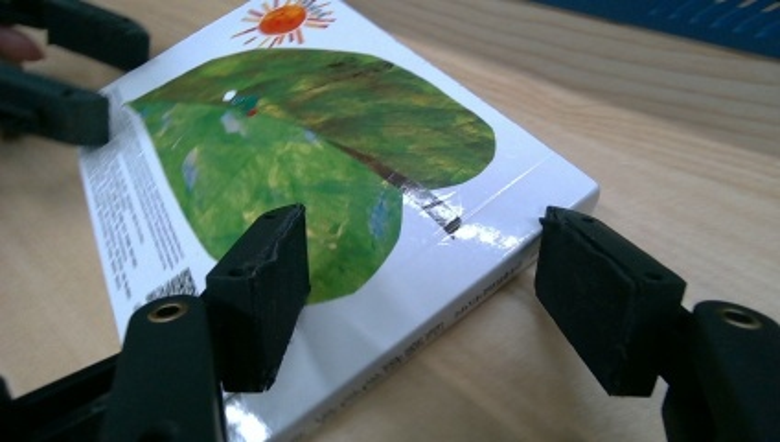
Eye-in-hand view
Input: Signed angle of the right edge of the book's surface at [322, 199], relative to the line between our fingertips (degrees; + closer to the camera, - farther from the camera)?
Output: 12
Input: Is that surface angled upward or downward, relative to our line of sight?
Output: up
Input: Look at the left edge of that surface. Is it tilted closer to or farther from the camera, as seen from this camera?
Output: farther
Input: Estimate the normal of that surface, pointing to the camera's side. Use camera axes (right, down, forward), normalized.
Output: [-0.20, -0.51, -0.84]
